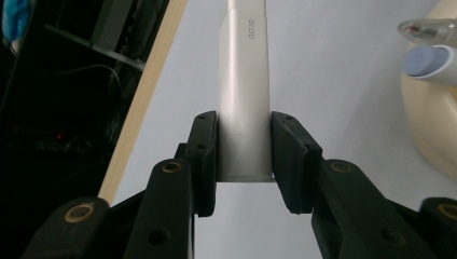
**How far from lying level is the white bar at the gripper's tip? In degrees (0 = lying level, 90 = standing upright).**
1°.

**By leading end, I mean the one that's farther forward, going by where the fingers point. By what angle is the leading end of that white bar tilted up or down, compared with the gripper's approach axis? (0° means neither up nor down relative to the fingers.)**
Up by 62°.

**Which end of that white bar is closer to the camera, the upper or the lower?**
The lower end.

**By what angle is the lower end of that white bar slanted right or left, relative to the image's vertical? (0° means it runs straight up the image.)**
Right by 1°.

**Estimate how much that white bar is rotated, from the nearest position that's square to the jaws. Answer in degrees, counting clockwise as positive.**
0

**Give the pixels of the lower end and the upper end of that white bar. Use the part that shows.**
(245, 181) and (243, 0)

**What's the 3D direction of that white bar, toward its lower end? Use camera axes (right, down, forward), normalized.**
[0.00, 0.98, -0.19]

